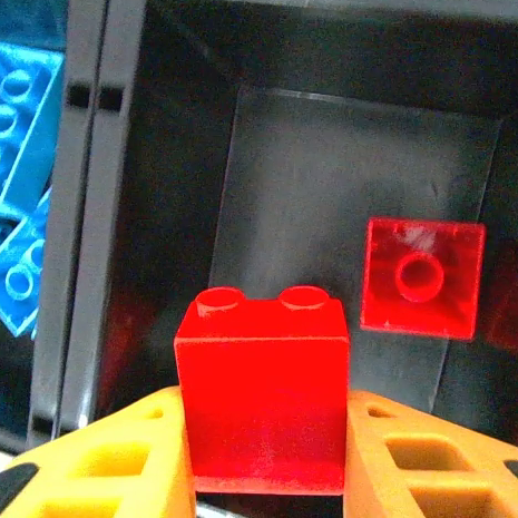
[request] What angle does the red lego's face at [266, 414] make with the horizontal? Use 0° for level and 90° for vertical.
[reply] 16°
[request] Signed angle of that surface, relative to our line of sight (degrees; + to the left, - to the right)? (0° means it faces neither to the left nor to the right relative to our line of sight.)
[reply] 5
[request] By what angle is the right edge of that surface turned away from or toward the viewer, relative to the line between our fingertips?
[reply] toward by 4°
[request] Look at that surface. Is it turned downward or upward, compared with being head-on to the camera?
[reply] down
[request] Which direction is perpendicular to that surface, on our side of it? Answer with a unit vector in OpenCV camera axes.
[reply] (-0.08, 0.34, -0.94)
